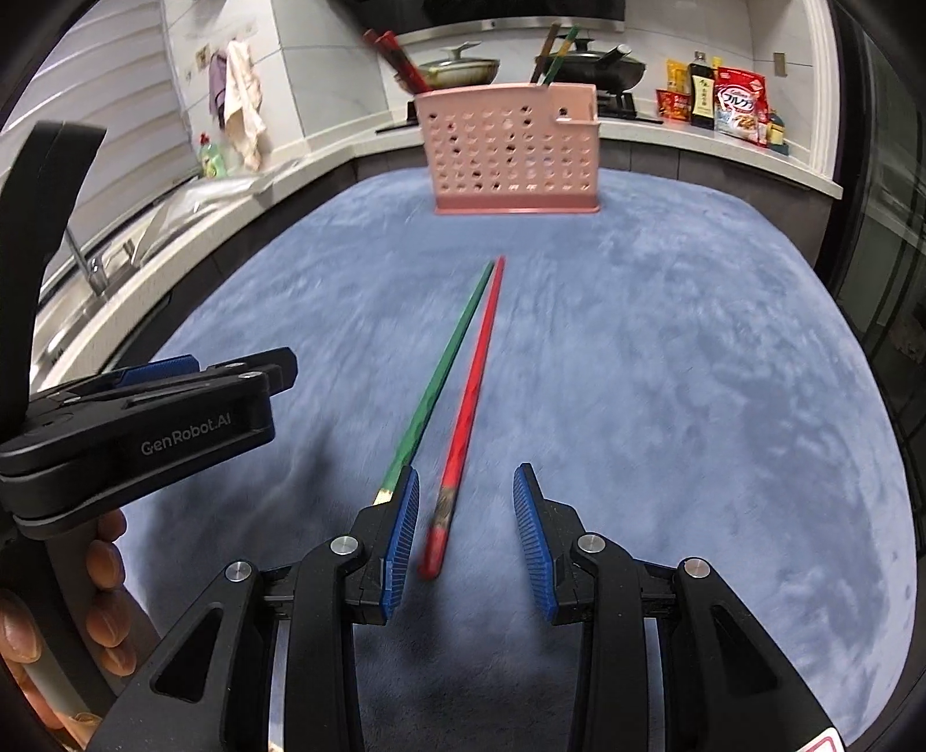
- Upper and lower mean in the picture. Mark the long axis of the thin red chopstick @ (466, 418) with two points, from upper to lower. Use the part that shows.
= (502, 256) and (428, 579)
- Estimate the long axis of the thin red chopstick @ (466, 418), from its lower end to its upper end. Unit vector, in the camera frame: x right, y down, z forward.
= [0.19, -0.72, 0.66]
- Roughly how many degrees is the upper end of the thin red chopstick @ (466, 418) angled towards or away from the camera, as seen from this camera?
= Away by 45 degrees
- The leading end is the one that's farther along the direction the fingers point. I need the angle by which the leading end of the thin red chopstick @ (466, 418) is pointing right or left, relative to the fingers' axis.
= Right by 13 degrees
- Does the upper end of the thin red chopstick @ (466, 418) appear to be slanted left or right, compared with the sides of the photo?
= Right
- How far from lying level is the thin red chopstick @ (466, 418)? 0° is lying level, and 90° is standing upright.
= 1 degree
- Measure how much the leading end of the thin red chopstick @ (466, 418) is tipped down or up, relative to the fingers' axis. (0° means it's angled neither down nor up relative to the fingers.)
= Up by 35 degrees
